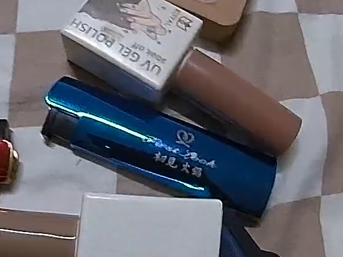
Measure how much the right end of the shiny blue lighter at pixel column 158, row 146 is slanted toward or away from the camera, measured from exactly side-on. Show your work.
Ends: right column 271, row 191; left column 44, row 101
Axis, left to right (right, down, forward): x=0.93, y=0.36, z=0.03
Result: Away from the camera by 1 deg.

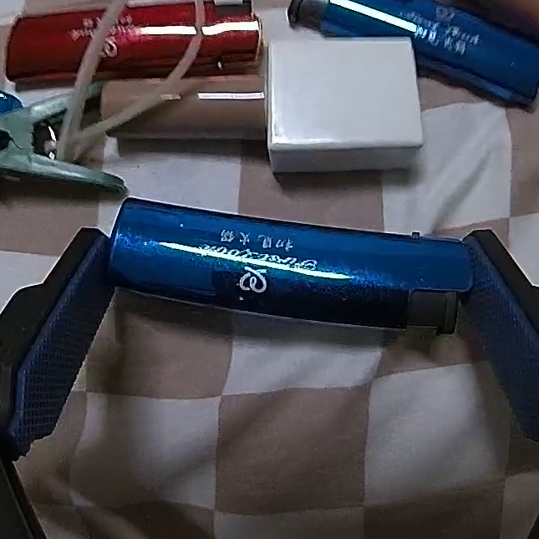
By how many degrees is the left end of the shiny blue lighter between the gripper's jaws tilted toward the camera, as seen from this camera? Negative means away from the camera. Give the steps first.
Ends: left column 107, row 246; right column 471, row 283
Axis, right to left (right, down, forward): x=-0.99, y=-0.11, z=0.03
Result: 0

